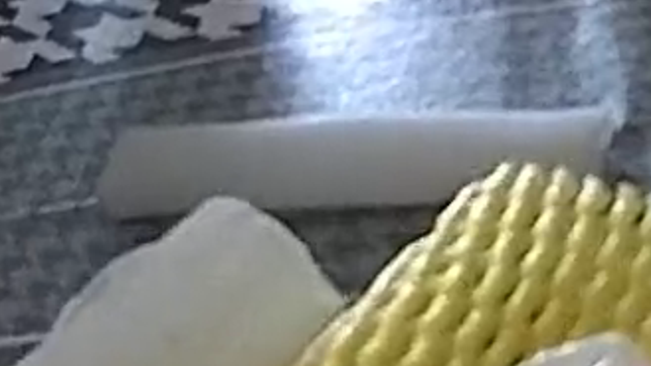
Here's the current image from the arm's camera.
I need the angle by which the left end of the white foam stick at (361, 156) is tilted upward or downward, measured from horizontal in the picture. 5 deg down
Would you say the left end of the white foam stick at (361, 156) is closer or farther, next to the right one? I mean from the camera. Farther
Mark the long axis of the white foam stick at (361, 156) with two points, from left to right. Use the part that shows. (96, 183) and (628, 135)
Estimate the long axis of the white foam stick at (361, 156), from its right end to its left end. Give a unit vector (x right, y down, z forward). [-0.94, 0.08, 0.34]
